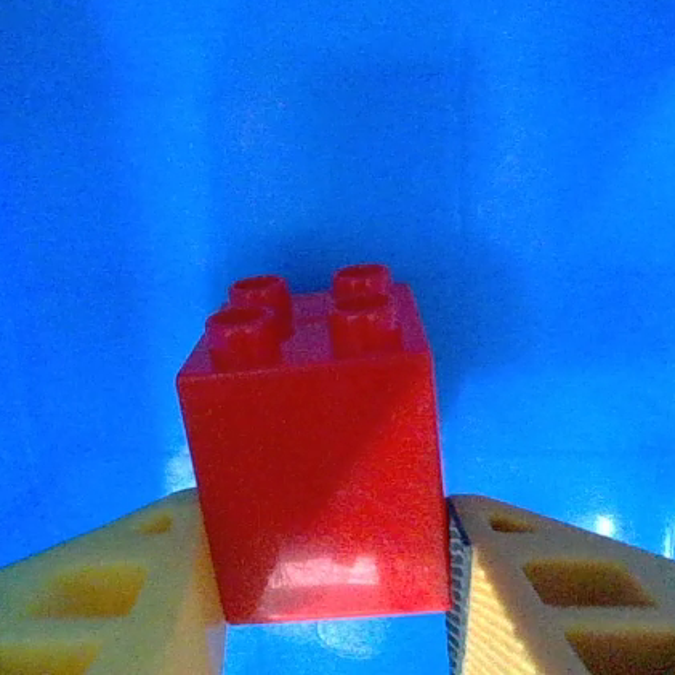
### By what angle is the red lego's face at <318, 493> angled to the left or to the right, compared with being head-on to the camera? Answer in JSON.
{"direction": "left", "degrees": 3}

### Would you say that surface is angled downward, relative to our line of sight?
Yes.

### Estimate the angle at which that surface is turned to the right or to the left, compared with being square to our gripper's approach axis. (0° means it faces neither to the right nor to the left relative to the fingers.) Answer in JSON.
{"direction": "left", "degrees": 1}

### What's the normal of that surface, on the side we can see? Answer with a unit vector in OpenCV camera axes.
[-0.01, 0.32, -0.95]

